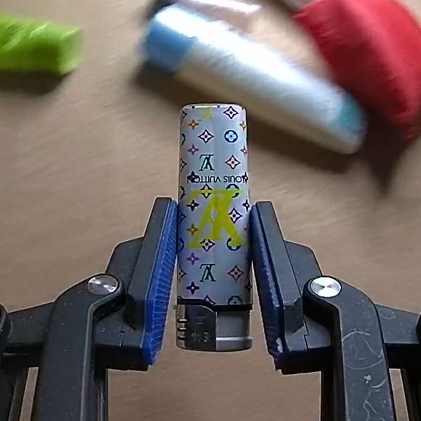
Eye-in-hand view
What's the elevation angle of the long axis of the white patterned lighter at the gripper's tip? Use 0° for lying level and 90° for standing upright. 8°
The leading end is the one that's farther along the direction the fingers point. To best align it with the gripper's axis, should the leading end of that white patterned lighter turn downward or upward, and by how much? turn it downward by 50°
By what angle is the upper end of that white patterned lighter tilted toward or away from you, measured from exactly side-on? away from me by 8°
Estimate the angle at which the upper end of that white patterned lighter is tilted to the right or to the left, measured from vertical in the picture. to the left by 1°
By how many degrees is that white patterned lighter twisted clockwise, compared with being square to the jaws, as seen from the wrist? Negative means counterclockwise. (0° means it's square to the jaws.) -1
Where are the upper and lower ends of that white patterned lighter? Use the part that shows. [212, 103] and [214, 351]
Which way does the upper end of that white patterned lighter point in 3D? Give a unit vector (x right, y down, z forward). (-0.01, -0.98, 0.17)
